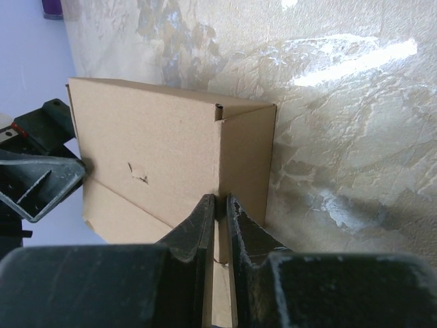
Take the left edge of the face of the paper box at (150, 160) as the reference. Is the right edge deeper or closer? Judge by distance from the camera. Closer
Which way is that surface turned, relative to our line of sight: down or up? Down
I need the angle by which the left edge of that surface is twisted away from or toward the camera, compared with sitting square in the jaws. 41 degrees away
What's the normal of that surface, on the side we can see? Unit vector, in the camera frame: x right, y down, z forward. (-0.67, 0.23, -0.70)
